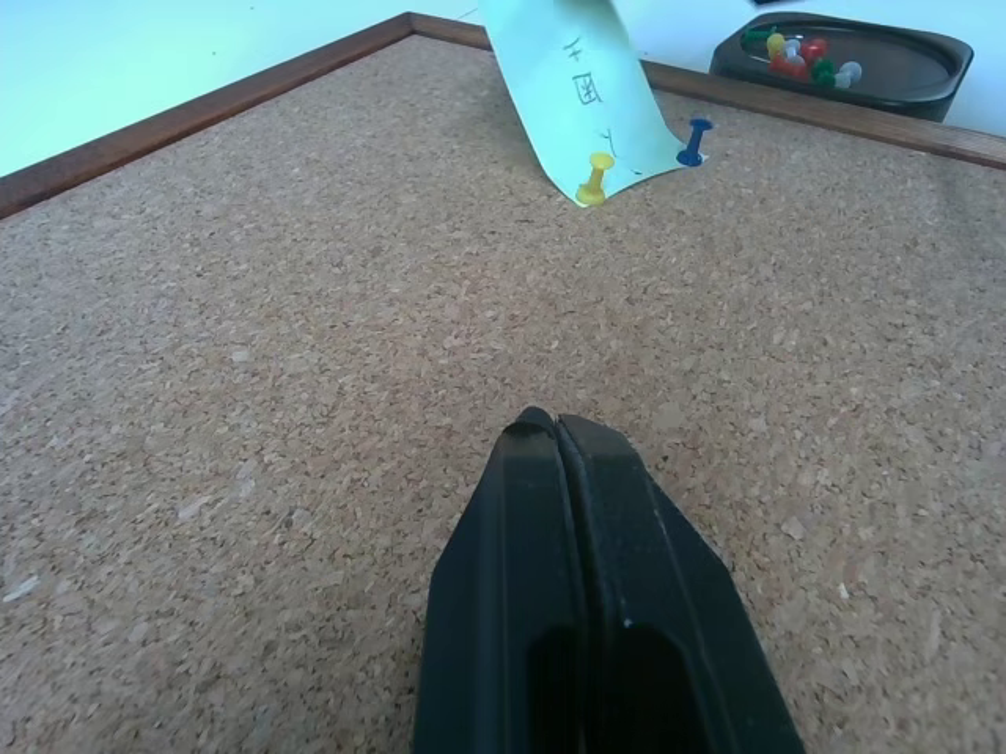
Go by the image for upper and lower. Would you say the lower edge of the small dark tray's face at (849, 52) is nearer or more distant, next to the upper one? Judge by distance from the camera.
nearer

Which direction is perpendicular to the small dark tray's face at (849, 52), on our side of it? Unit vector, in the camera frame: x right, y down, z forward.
x=-0.02, y=-0.67, z=-0.74

